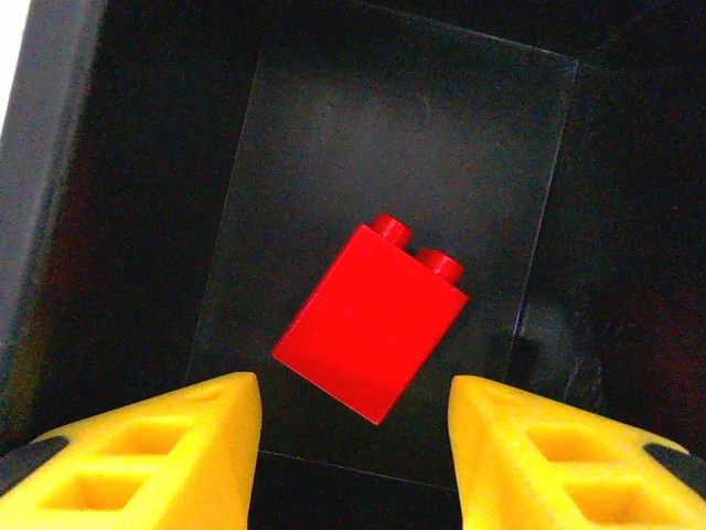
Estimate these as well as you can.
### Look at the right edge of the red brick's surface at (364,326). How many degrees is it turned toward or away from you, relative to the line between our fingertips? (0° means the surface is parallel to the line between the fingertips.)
3 deg away.

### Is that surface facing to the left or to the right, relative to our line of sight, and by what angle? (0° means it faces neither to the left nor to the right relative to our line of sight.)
3 deg right.

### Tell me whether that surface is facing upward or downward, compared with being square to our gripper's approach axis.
Up.

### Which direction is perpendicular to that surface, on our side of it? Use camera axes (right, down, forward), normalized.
(0.03, 0.04, -1.00)

